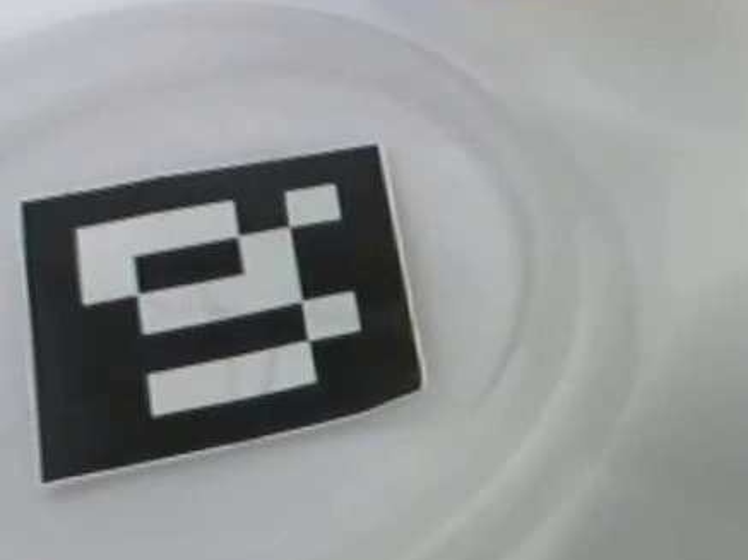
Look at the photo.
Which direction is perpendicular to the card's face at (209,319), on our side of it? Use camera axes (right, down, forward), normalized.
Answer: (-0.34, -0.57, -0.75)
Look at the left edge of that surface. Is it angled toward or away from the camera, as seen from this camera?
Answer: Away.
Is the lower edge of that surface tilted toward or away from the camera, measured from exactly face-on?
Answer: Toward.
